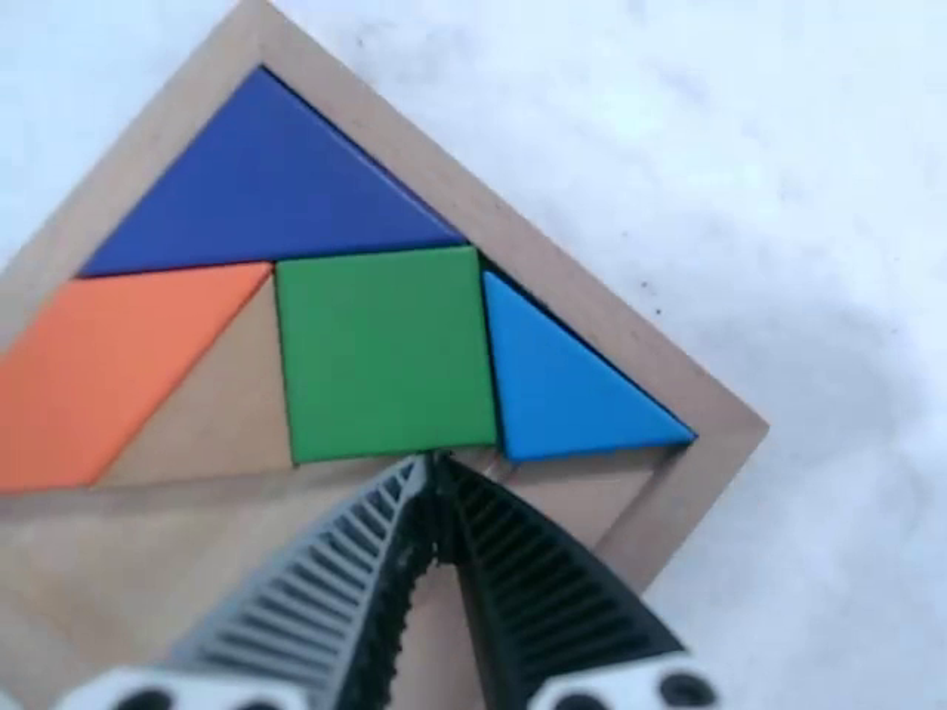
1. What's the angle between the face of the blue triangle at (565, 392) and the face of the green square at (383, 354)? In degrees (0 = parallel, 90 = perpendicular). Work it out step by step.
Normal (right, down, forward): (0.08, -0.06, -1.00)
Other normal: (0.05, -0.05, -1.00)
Result: 2 deg
